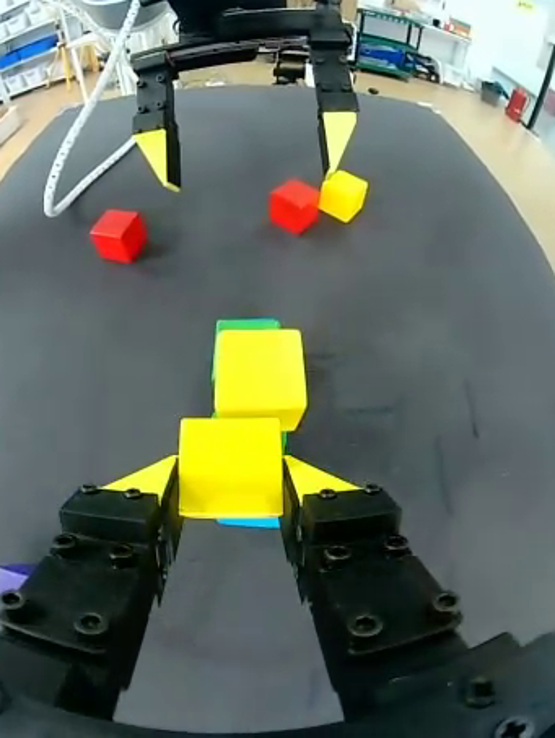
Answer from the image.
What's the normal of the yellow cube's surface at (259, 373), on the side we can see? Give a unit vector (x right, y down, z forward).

x=0.07, y=-0.42, z=-0.90

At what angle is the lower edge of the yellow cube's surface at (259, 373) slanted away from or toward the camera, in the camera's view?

24° toward.

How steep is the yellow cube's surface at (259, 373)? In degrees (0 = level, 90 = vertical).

1°.

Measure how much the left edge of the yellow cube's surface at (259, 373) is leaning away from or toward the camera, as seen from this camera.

2° toward.

